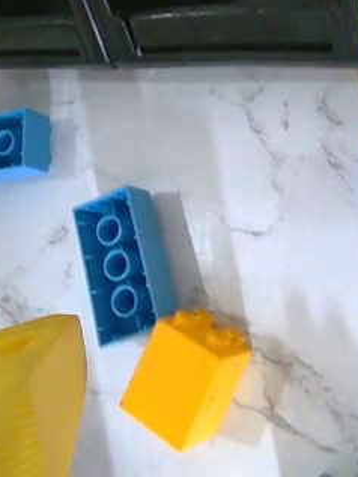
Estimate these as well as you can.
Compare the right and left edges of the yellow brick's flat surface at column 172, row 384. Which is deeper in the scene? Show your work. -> Normal (right, down, forward): x=-0.48, y=-0.07, z=-0.87
Result: Left
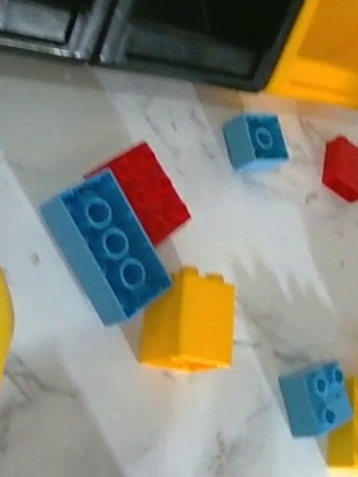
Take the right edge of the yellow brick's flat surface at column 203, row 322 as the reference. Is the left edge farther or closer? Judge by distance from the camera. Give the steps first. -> Normal (right, down, forward): x=0.57, y=-0.23, z=-0.79
Result: Closer
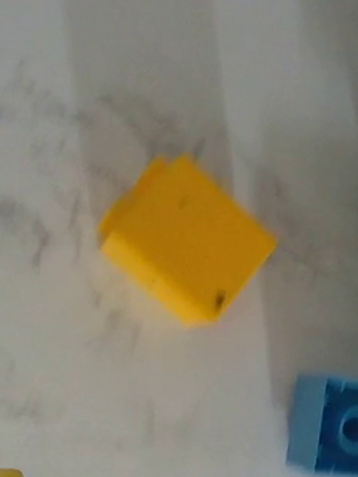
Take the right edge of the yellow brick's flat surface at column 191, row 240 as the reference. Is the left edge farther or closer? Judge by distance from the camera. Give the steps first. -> Normal (right, down, forward): x=0.23, y=-0.17, z=-0.96
Result: Closer
